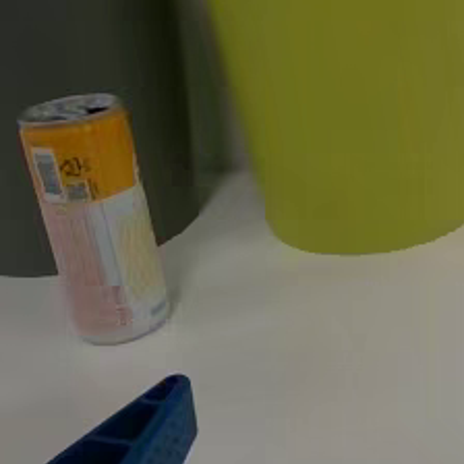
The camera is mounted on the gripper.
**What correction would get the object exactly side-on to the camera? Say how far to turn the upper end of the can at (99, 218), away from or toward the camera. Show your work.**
Ends: upper (66, 96); lower (133, 338)
Axis, lower to upper (right, down, forward): (-0.20, -0.90, -0.38)
Result: Turn it away from the camera by 20 deg.

